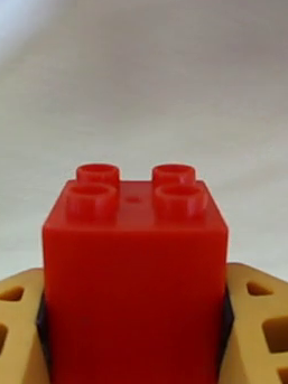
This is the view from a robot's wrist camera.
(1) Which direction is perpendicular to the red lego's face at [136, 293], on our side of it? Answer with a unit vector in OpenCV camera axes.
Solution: [0.05, 0.28, -0.96]
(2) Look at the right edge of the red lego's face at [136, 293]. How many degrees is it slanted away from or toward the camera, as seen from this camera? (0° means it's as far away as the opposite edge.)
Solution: 2 degrees away.
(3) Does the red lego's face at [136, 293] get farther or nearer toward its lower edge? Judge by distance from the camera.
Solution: Farther.
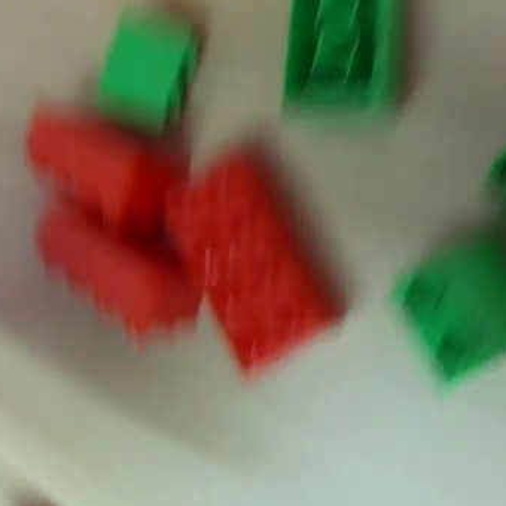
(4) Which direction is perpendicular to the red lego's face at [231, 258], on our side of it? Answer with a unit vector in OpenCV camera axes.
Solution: [-0.41, -0.05, -0.91]
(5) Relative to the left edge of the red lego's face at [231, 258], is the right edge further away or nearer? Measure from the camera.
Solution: Nearer.
